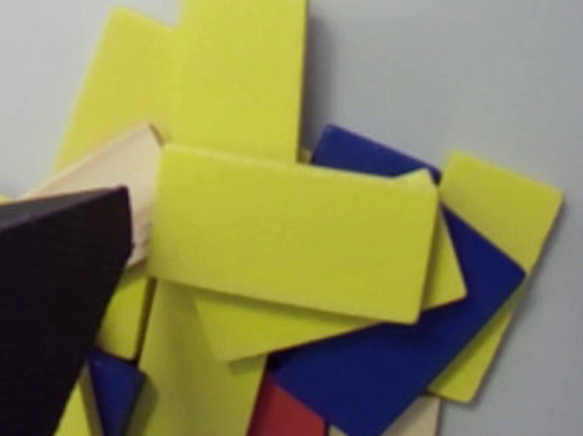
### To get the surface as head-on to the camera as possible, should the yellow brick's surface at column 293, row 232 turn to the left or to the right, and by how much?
Turn it 5 degrees right.

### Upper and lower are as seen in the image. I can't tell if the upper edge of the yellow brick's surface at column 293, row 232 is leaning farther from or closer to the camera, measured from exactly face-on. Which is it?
Closer.

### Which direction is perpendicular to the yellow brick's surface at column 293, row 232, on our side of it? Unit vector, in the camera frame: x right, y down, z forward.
(-0.08, 0.15, -0.98)

